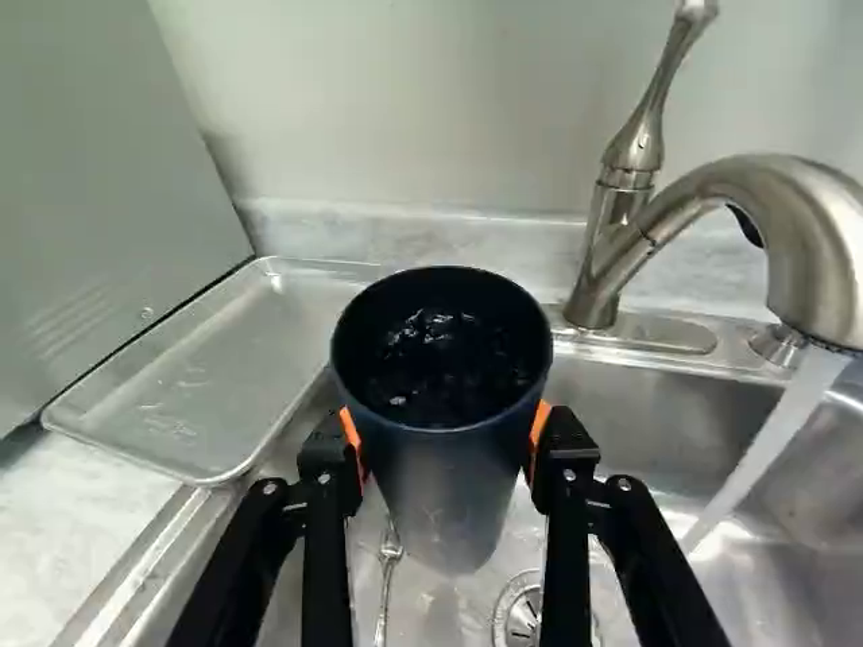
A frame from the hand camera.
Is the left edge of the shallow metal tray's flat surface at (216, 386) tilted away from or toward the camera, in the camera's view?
away
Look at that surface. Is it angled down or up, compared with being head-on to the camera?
up
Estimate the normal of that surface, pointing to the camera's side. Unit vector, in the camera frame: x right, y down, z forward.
[-0.07, -0.81, -0.58]
